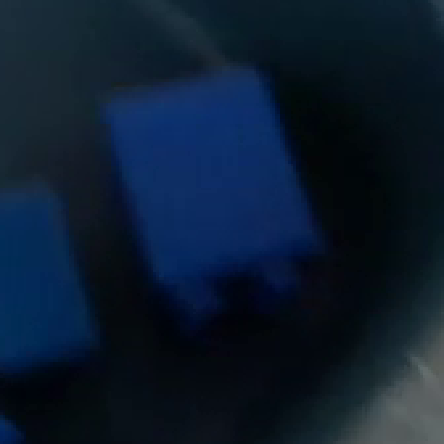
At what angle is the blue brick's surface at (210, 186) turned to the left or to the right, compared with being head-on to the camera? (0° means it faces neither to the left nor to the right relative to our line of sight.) right by 3 degrees
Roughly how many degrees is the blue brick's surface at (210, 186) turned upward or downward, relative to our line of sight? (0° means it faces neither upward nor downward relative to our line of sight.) up by 20 degrees
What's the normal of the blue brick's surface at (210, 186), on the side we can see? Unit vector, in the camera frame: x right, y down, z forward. x=0.06, y=-0.32, z=-0.95
